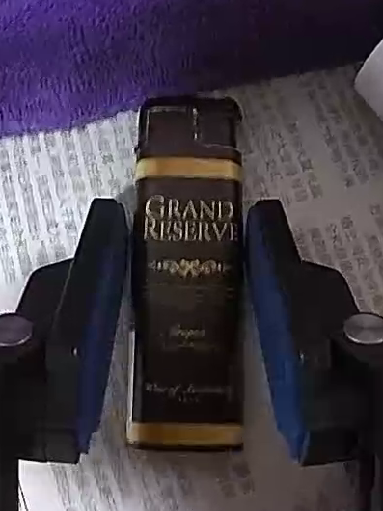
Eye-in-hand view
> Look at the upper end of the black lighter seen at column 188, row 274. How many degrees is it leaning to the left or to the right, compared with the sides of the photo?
1 deg right
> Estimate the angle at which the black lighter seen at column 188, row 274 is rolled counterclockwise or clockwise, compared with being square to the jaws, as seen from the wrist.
2 deg CW
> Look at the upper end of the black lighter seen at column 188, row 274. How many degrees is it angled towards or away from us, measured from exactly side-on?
10 deg away
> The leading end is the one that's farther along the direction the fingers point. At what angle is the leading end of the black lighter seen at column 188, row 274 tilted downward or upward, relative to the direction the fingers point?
46 deg up
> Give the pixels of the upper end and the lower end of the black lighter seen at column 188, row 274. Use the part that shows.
column 191, row 97 and column 184, row 449
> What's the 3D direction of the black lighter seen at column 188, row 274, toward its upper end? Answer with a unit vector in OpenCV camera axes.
(0.02, -0.98, 0.18)
